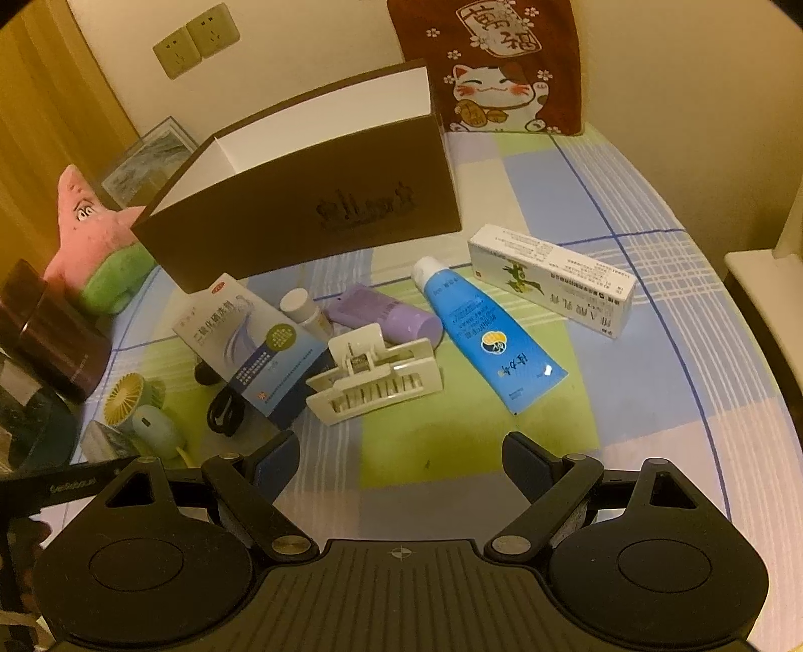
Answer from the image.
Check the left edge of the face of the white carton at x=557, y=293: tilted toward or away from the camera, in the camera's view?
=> away
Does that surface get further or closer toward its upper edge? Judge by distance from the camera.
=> closer
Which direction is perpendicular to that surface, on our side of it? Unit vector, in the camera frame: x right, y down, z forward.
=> x=-0.67, y=0.64, z=-0.37
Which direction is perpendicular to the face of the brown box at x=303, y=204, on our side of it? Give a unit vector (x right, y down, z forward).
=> x=-0.03, y=0.80, z=-0.60
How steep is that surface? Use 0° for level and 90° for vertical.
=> 89°
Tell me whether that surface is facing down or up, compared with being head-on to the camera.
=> down
